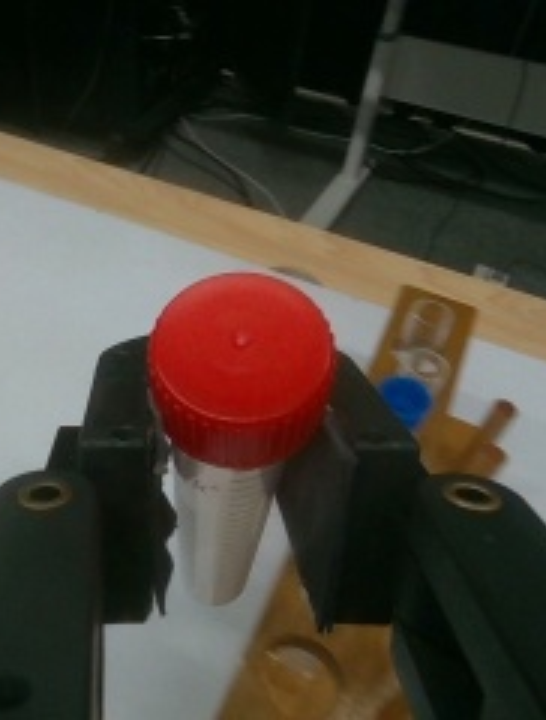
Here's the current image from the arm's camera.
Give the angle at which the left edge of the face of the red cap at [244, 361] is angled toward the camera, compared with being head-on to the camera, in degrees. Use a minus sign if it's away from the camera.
4

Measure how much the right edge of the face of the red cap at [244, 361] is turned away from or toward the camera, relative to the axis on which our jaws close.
4° toward

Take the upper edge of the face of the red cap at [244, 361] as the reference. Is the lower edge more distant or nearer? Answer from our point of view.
Nearer

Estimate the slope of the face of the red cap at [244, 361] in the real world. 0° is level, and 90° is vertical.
17°

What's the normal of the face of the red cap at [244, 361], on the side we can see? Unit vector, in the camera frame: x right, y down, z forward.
x=0.09, y=-0.49, z=-0.87

